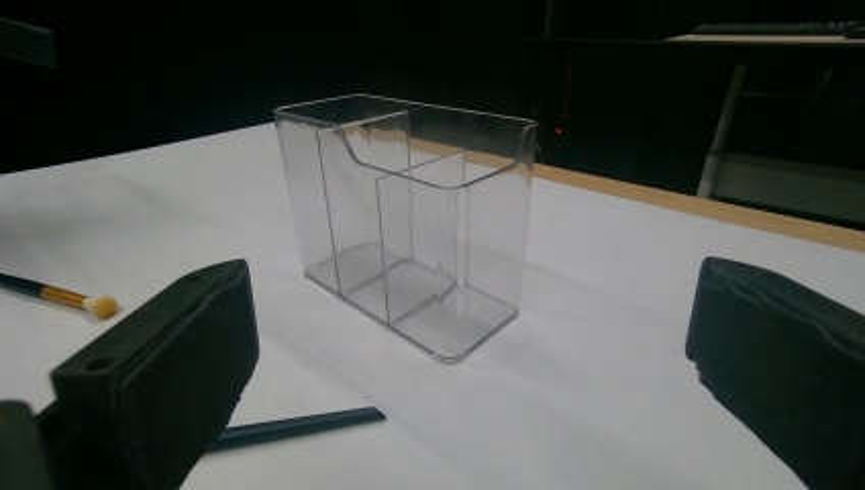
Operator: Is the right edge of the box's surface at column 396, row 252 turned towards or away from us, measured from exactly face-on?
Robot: towards us
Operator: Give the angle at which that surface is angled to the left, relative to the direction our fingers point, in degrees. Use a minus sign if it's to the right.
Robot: 44
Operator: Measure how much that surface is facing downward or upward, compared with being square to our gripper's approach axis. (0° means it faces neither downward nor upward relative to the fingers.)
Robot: 12 degrees downward
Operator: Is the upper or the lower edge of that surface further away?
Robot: the lower edge
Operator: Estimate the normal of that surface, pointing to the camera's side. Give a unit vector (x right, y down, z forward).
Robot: (-0.68, 0.36, -0.63)
